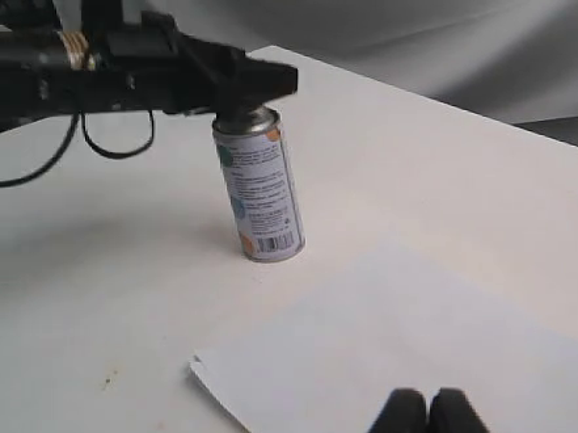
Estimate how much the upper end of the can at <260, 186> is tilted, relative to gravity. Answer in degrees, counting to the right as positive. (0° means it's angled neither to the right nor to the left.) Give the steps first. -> Ends: upper <246, 108>; lower <273, 261>
Axis, lower to upper (right, down, forward): x=-0.12, y=-0.87, z=-0.48
Up: x=-0.15, y=-0.85, z=-0.51
Result: 2
